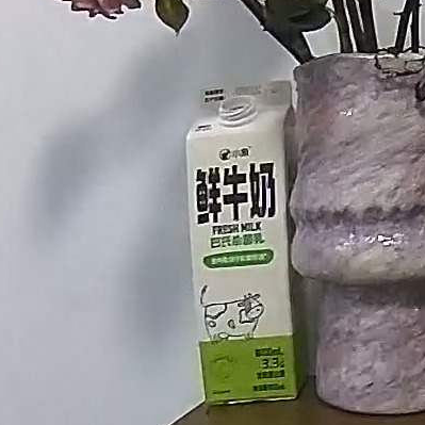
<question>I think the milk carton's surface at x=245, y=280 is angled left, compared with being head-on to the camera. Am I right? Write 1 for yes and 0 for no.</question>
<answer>1</answer>
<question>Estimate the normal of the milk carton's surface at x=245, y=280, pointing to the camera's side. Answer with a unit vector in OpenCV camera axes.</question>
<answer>(-0.28, 0.06, -0.96)</answer>
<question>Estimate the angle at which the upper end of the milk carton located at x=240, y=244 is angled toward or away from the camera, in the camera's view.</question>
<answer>4° toward</answer>
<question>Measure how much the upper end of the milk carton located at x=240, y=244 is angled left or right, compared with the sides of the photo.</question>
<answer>4° left</answer>
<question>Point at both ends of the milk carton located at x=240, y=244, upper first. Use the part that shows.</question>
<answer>x=234, y=85 and x=254, y=403</answer>
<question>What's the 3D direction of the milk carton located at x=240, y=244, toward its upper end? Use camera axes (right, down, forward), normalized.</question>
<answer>(-0.10, -0.99, -0.03)</answer>
